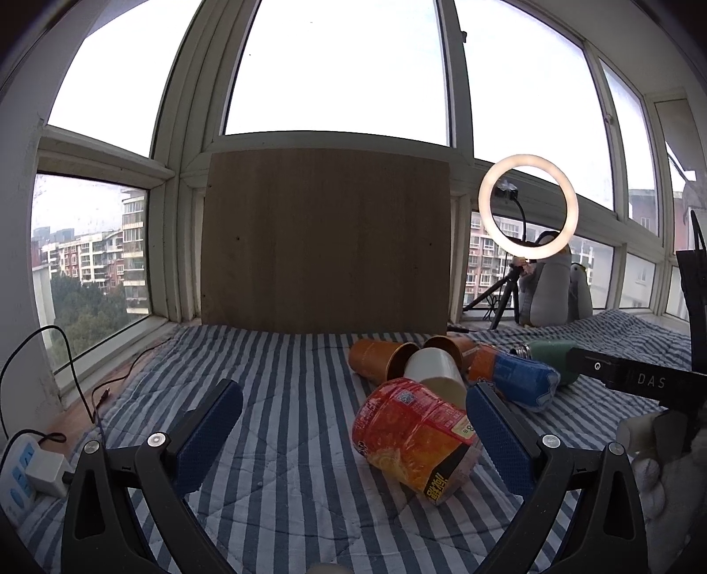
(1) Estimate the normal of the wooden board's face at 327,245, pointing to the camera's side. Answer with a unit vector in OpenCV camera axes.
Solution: x=0.11, y=0.07, z=-0.99
